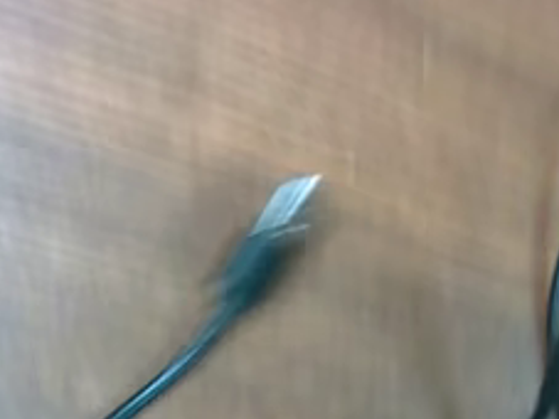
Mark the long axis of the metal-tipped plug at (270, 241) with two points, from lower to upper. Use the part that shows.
(228, 311) and (311, 171)
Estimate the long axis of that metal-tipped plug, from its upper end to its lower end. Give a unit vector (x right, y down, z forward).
[-0.51, 0.81, -0.29]
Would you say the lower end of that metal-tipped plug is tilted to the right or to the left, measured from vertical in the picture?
Left.
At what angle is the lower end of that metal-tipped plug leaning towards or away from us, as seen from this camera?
15° towards.
